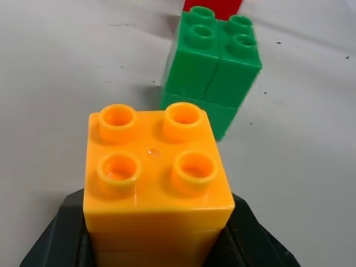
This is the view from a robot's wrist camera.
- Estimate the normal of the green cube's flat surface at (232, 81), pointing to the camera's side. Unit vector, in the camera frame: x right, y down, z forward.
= [0.01, 0.59, -0.81]
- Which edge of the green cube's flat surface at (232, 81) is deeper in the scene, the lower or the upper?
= the lower edge
